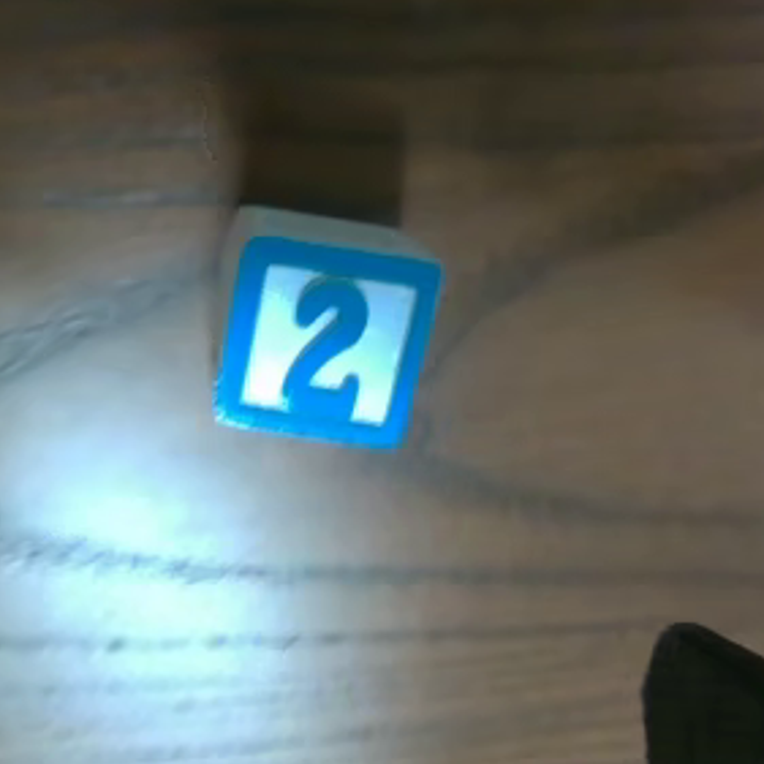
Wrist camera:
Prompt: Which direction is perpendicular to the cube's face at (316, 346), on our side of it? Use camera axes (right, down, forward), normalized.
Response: [0.19, 0.33, -0.93]

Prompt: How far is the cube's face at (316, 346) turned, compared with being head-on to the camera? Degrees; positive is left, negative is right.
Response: -7

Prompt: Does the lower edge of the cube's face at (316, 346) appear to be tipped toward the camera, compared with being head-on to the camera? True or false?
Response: False.

